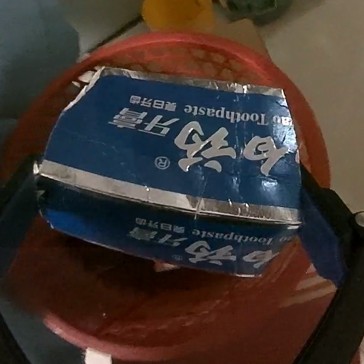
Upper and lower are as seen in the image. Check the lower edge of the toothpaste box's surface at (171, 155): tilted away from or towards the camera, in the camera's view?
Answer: Towards
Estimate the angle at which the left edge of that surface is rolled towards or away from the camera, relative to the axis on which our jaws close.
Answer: 1° away
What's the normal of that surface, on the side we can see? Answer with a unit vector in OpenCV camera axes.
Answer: [0.06, -0.49, -0.87]
